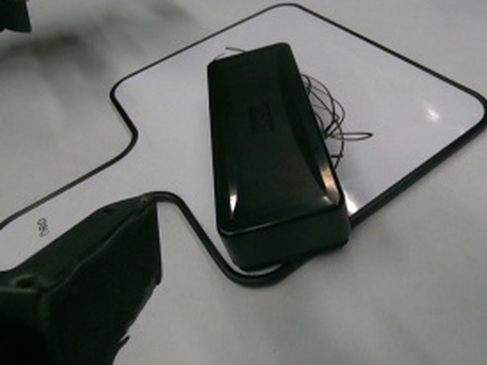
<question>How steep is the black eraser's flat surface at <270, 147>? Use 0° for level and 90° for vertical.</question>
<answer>1 deg</answer>
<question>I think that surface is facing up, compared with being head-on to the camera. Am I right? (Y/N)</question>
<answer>Y</answer>
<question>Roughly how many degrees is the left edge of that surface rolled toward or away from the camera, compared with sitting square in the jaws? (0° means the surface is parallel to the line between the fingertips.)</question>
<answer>10 deg away</answer>
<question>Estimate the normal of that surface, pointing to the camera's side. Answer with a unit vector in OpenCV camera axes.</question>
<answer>x=-0.29, y=-0.63, z=-0.72</answer>
